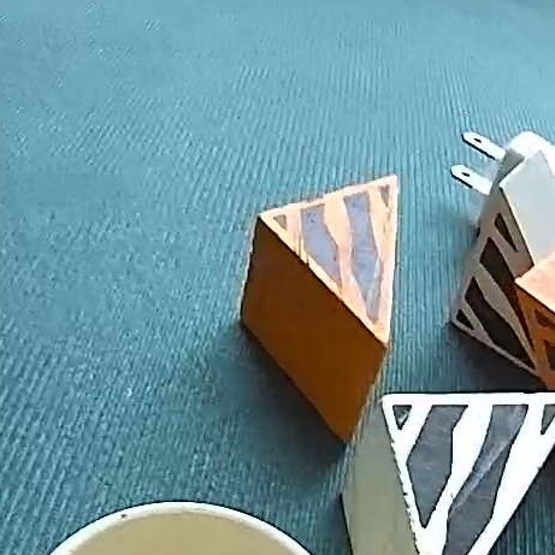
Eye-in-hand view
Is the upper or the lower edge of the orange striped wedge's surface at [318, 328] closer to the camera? the upper edge
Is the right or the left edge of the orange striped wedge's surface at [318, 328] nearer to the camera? the right edge
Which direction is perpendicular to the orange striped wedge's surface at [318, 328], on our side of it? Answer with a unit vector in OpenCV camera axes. x=-0.79, y=0.26, z=-0.56
